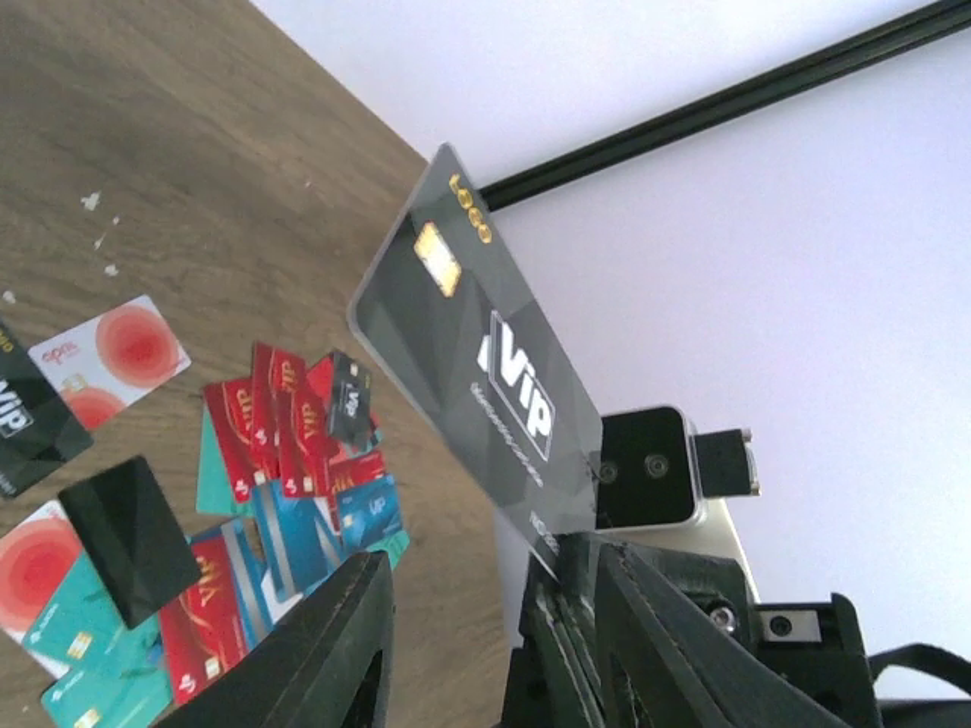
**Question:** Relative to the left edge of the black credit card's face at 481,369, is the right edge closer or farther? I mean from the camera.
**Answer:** farther

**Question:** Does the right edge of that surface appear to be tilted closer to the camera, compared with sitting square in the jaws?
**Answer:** no

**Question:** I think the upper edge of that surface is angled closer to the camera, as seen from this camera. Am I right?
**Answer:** no

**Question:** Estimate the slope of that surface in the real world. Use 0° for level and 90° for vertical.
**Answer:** 6°

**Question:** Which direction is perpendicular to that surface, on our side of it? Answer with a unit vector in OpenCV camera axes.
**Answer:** (0.85, -0.18, -0.49)

